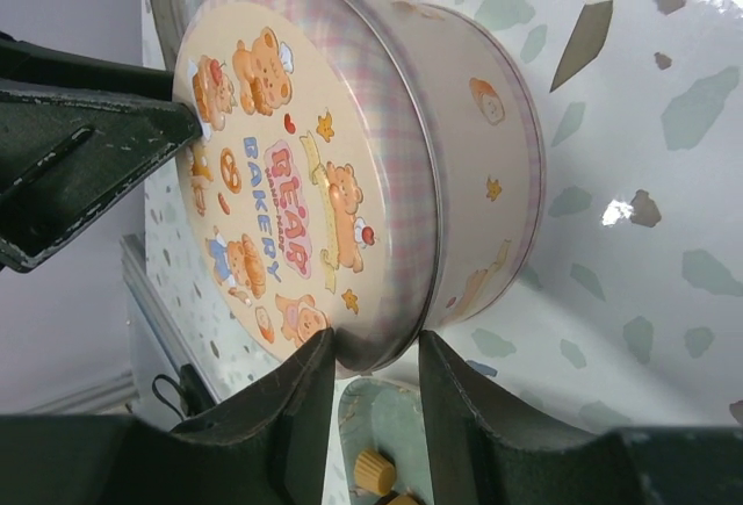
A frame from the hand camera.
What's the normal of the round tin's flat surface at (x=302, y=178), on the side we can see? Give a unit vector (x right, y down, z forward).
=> (-0.71, 0.27, -0.65)
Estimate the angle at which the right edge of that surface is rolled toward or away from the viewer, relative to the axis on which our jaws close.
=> toward the viewer by 44 degrees
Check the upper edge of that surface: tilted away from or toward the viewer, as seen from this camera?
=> toward the viewer
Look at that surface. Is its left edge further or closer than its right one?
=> further
